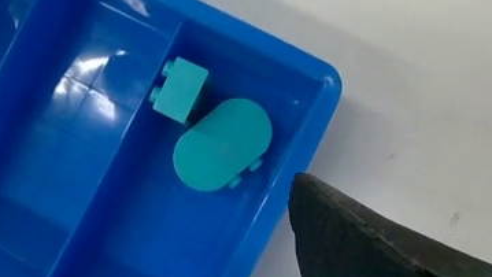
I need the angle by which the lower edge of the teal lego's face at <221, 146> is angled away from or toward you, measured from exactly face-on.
0°

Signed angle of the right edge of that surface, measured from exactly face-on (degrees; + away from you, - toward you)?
2

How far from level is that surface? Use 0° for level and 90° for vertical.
1°

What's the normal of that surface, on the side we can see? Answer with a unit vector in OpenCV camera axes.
[0.08, -0.02, -1.00]

